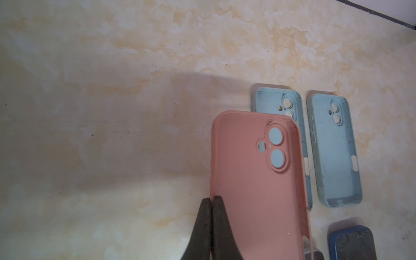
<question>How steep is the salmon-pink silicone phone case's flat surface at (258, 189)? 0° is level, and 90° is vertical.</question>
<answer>2°</answer>
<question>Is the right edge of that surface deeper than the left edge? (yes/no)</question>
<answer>yes</answer>
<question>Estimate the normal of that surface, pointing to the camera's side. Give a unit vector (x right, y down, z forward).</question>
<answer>x=0.29, y=-0.16, z=-0.94</answer>
